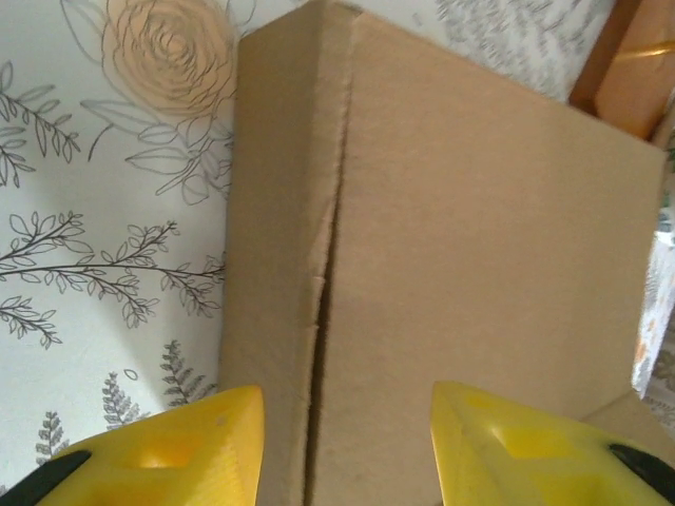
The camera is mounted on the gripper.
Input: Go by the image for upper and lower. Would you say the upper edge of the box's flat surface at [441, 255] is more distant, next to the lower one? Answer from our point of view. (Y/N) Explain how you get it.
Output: Normal (right, down, forward): x=0.61, y=0.17, z=-0.77
Result: N
